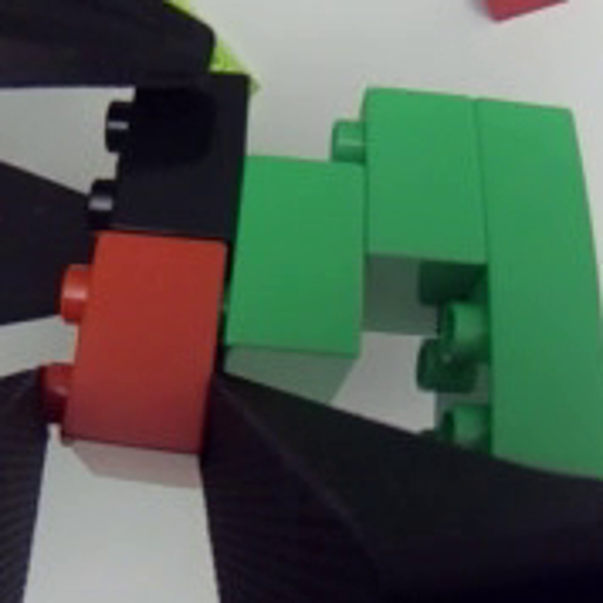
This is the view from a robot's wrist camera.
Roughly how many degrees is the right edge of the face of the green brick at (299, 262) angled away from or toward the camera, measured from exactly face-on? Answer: 3 deg away
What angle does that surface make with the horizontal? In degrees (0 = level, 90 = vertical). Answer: 30 deg
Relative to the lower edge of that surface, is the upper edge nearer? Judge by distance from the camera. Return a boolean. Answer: False
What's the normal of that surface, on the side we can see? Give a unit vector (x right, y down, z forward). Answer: [0.05, -0.38, -0.92]
